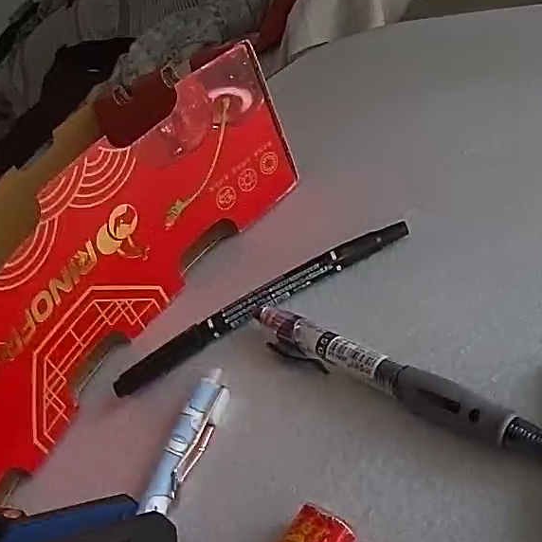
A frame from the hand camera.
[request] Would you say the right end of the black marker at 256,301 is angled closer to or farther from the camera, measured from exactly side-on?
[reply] Closer to the camera.
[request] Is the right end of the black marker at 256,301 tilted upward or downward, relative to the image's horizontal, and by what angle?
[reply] Upward by 30 degrees.
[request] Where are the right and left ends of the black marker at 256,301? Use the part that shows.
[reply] 407,225 and 115,392
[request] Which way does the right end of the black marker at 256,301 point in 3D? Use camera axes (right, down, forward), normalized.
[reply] (0.89, -0.44, -0.09)
